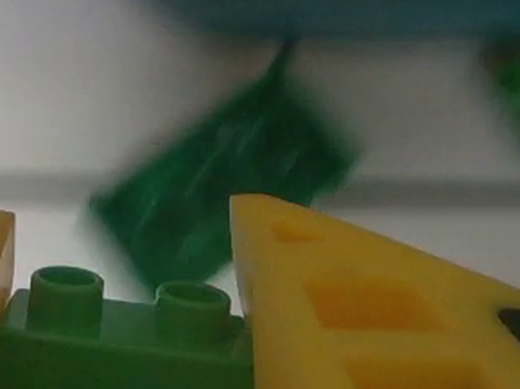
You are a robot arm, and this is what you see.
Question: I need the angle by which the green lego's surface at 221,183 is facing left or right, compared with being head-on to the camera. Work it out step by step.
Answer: Normal (right, down, forward): x=0.11, y=-0.07, z=-0.99
Result: 4° right

